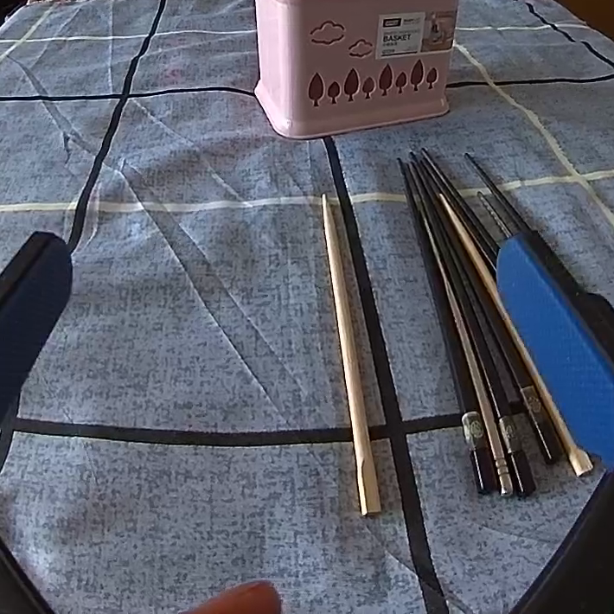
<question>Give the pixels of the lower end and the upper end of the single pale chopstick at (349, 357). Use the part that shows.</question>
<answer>(370, 516) and (326, 194)</answer>
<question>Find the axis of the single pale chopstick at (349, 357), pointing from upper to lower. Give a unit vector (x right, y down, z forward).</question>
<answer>x=0.06, y=0.76, z=-0.64</answer>
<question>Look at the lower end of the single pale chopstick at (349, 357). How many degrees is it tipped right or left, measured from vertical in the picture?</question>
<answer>Right by 8°.</answer>
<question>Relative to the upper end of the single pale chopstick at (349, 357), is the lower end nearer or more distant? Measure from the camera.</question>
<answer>Nearer.</answer>
